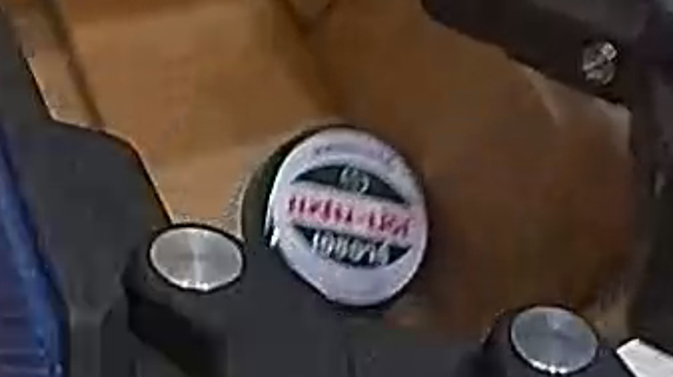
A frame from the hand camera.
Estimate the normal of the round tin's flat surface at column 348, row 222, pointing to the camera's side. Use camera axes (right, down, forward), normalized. (0.55, -0.38, -0.74)
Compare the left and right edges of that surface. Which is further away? Right.
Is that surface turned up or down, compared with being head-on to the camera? Up.
